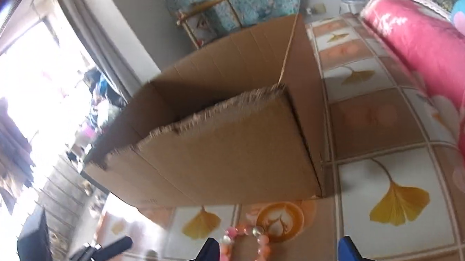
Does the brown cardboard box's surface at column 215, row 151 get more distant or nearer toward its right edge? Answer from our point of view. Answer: nearer
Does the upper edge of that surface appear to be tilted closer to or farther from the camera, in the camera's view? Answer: closer
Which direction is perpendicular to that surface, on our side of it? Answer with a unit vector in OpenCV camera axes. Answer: x=-0.23, y=0.69, z=-0.68
